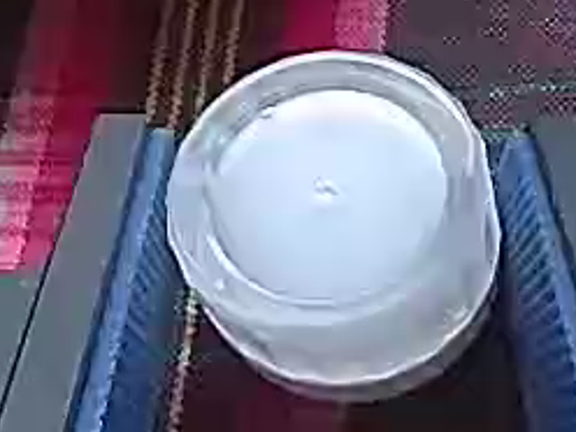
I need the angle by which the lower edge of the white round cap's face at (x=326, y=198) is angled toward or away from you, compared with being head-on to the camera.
toward by 17 degrees
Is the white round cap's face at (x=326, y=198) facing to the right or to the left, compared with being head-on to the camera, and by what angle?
left by 7 degrees
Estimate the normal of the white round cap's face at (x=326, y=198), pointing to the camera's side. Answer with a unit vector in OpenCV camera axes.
[-0.14, -0.27, -0.95]
